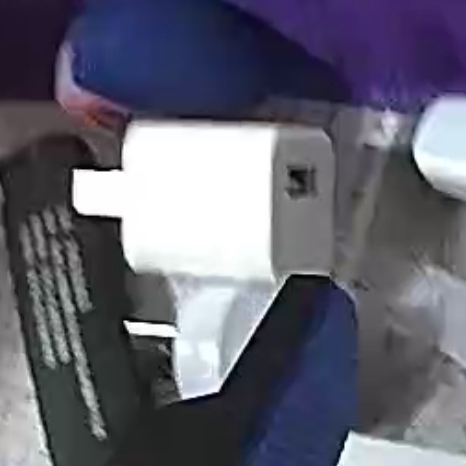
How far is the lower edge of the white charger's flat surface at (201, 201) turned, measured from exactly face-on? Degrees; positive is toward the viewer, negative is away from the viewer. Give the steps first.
Normal (right, down, forward): x=-0.48, y=-0.08, z=-0.87
Result: 7
